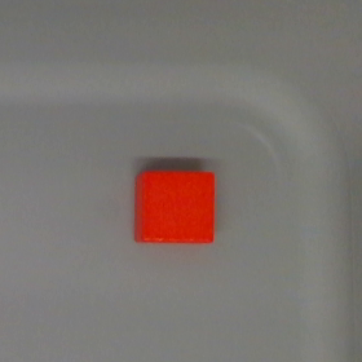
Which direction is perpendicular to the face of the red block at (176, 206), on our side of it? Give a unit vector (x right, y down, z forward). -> [0.27, -0.13, -0.95]
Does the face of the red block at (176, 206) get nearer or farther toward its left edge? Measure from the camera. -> nearer
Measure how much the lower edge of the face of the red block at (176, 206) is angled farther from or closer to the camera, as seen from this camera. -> closer by 6 deg
